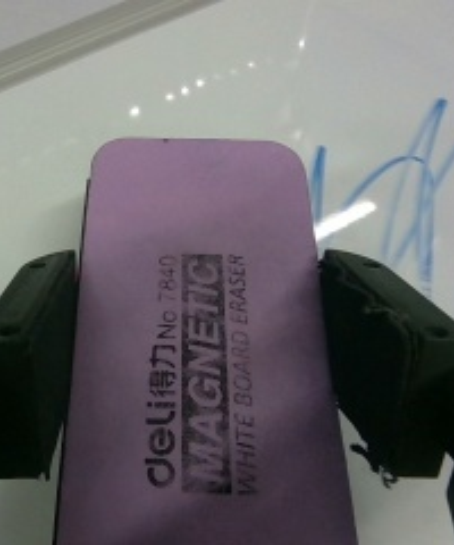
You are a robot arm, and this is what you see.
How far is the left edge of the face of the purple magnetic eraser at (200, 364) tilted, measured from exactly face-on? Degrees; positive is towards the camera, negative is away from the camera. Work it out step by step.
Normal (right, down, forward): (0.13, -0.44, -0.89)
Result: 5
